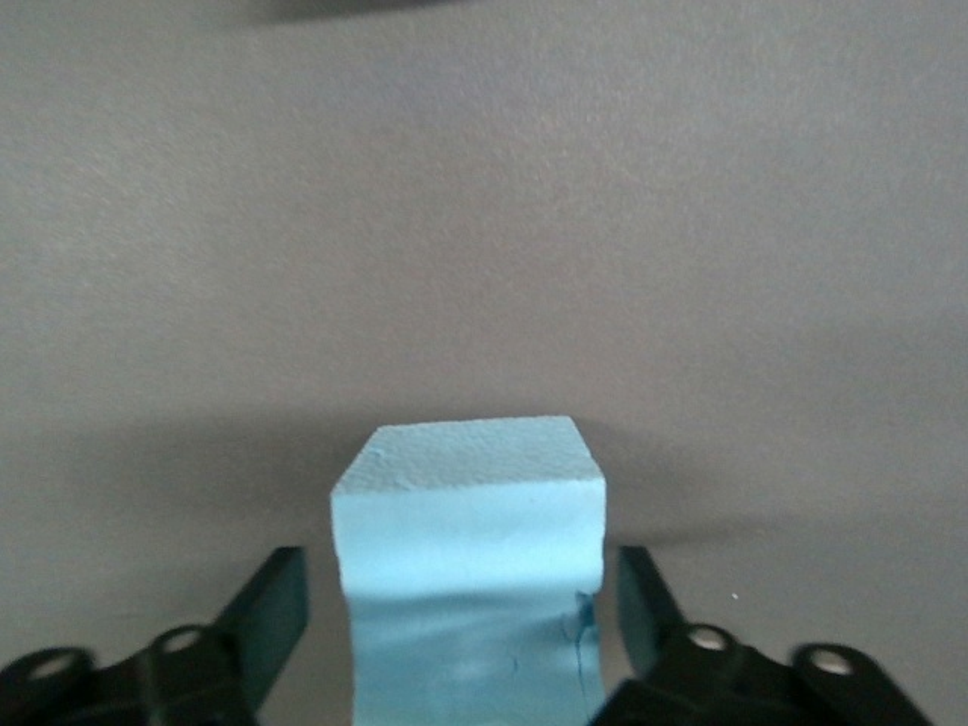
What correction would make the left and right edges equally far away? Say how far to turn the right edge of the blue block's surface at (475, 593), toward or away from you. Turn it toward me by 4°
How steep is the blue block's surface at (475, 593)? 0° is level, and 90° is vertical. 6°
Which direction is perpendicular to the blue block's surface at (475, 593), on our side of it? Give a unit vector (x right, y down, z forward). x=0.07, y=0.05, z=-1.00
